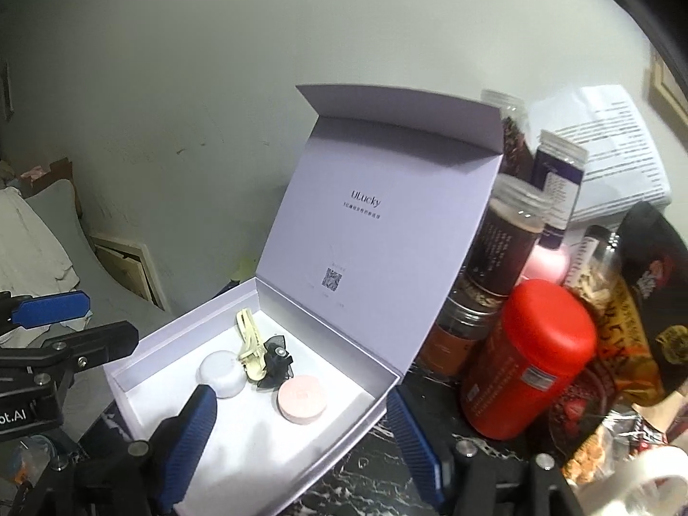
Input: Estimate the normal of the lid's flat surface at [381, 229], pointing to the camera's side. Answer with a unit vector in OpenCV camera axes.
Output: x=-0.51, y=-0.13, z=-0.85
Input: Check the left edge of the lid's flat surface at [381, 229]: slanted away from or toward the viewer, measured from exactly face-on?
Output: Away
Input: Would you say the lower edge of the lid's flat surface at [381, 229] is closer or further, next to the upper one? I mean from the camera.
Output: Closer
